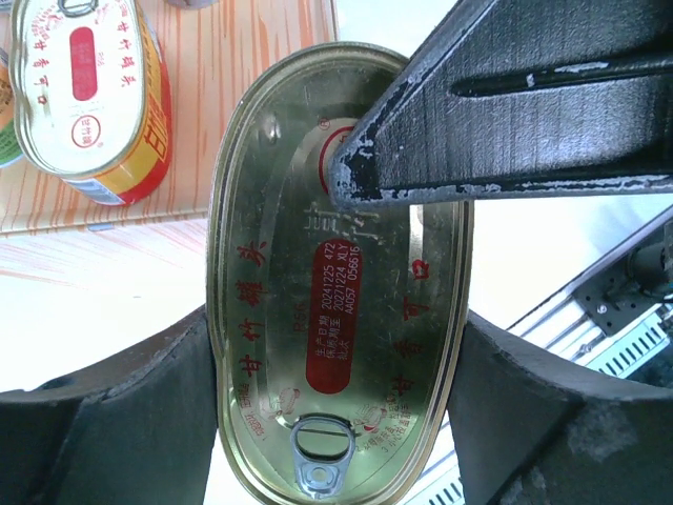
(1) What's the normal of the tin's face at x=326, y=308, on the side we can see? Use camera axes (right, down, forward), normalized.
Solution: (-0.08, 0.13, -0.99)
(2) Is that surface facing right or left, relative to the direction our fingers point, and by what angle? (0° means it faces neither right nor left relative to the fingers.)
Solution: Left by 6°
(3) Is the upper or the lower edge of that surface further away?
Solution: The lower edge
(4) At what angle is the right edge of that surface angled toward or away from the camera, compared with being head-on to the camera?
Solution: Toward the camera by 6°
